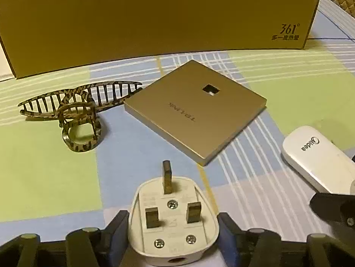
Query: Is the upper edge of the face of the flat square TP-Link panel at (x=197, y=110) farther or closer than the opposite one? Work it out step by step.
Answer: Normal (right, down, forward): [0.03, -0.65, -0.76]
Result: farther
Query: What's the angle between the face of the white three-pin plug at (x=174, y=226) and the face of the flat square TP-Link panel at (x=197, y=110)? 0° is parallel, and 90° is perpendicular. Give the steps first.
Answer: Normal (right, down, forward): [0.02, -0.69, -0.72]
Other normal: [0.03, -0.65, -0.76]
Result: 3 degrees
